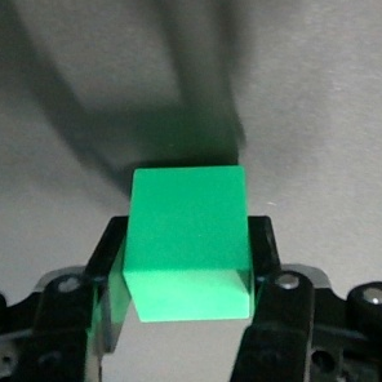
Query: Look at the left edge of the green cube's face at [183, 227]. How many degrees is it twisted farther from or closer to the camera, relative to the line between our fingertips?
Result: 0 deg.
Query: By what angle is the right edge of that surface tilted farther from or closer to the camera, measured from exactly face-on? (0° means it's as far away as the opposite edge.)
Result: 5 deg closer to the camera.
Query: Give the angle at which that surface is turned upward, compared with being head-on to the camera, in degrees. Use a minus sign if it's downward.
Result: 29
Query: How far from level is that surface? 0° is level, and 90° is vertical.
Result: 88 deg.
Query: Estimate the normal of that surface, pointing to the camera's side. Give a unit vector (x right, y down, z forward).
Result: x=-0.06, y=-0.54, z=-0.84
